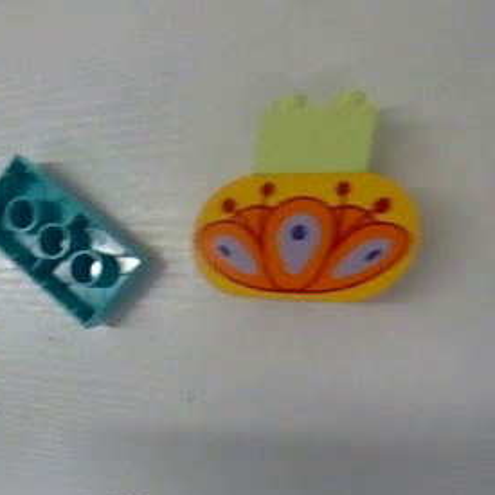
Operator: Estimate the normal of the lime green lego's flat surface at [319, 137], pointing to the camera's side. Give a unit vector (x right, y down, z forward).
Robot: x=-0.08, y=-0.12, z=-0.99
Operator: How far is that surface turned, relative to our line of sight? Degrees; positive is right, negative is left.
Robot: -1
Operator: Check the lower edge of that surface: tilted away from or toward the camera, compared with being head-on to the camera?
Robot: toward the camera
